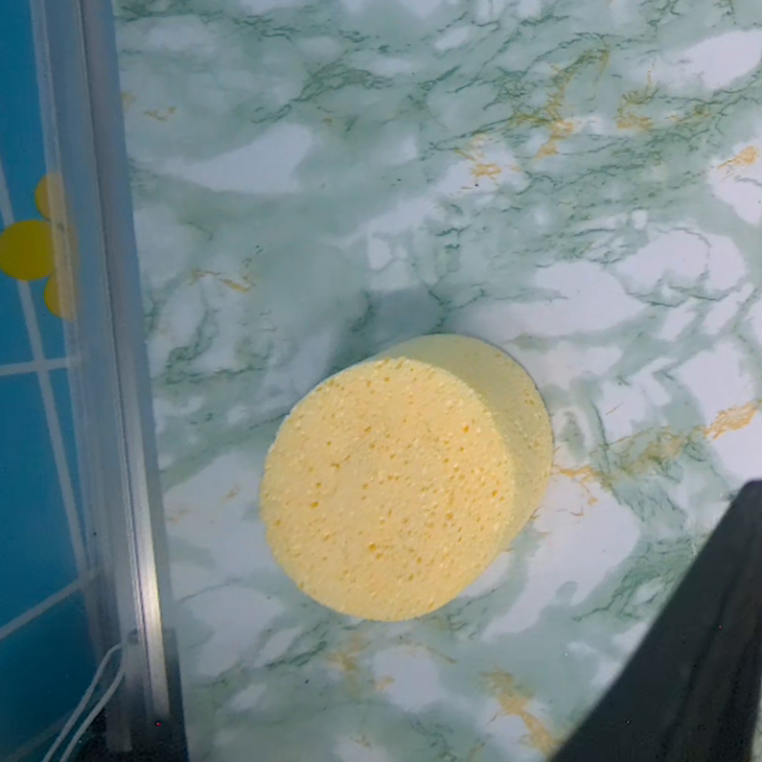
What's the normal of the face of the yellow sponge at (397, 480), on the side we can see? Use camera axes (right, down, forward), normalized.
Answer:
x=-0.54, y=0.27, z=-0.80
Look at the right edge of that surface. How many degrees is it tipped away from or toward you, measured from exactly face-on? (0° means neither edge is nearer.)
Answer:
33 degrees toward
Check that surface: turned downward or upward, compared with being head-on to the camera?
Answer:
Down
